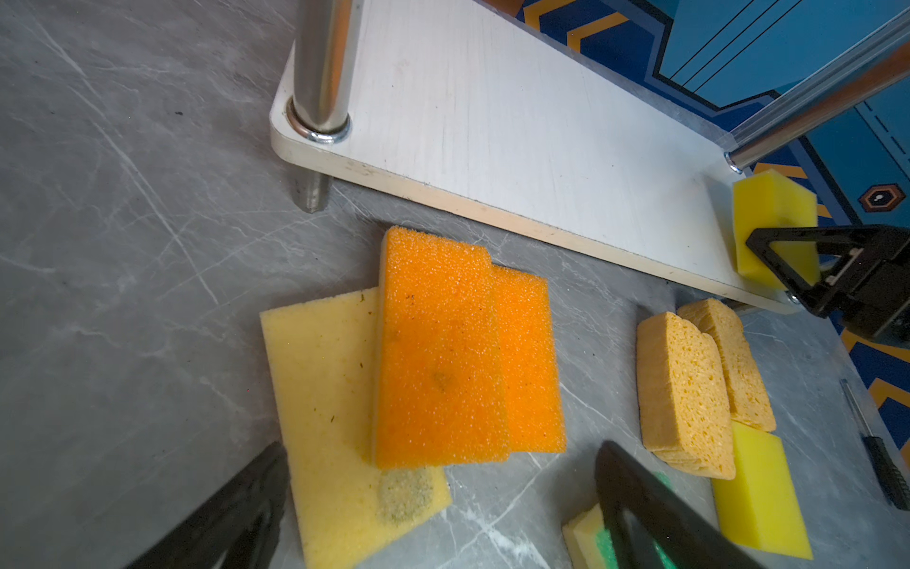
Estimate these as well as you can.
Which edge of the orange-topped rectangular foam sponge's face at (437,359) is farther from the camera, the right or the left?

the right edge

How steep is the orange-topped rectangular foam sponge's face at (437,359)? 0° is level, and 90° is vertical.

0 degrees

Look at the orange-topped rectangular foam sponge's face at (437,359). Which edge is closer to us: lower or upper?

the lower edge

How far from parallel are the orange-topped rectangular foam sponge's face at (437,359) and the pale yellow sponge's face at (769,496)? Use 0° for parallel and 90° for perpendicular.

1 degree

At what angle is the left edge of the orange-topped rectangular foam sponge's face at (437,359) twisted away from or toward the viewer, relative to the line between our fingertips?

toward the viewer by 24 degrees

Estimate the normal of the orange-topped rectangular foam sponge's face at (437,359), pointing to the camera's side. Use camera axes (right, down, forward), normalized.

(0.44, -0.37, -0.82)

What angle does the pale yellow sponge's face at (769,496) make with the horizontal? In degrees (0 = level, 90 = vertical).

1 degree

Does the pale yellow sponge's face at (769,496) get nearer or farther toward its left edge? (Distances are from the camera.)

nearer

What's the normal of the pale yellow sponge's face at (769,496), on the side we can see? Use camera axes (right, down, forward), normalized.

(0.43, -0.35, -0.83)

